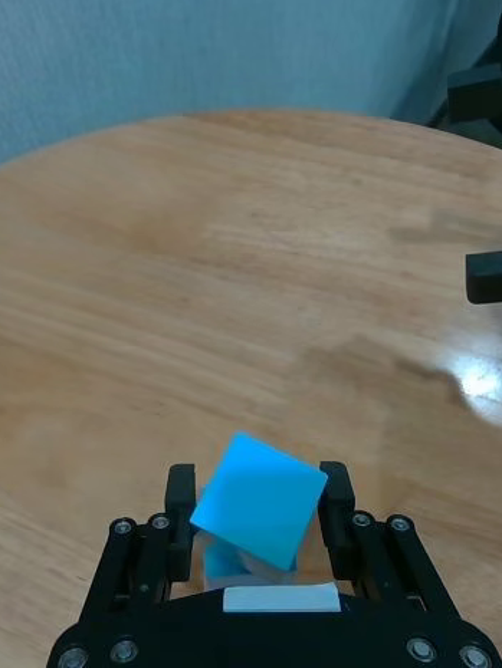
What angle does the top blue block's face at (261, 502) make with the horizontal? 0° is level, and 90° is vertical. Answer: 4°
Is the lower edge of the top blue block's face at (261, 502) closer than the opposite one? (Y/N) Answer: Y
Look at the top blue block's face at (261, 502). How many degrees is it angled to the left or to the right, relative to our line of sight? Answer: 4° right
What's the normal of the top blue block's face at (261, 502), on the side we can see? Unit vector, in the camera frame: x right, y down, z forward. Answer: x=0.05, y=-0.49, z=-0.87
